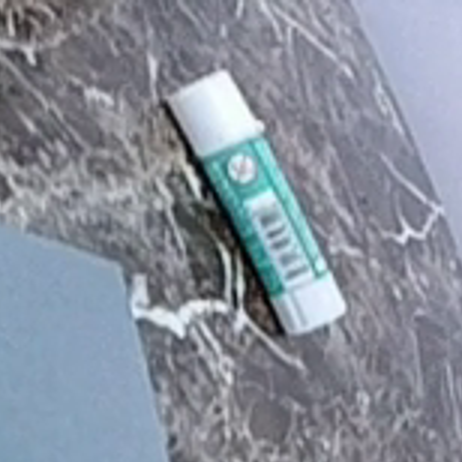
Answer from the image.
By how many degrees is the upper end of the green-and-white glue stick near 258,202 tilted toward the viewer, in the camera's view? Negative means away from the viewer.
1
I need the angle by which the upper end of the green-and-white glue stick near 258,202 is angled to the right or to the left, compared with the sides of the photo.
To the left by 26°
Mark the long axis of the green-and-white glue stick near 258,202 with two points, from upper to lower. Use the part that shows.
195,82 and 316,326
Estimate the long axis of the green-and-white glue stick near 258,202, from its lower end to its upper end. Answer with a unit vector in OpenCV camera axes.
[-0.42, -0.91, -0.03]
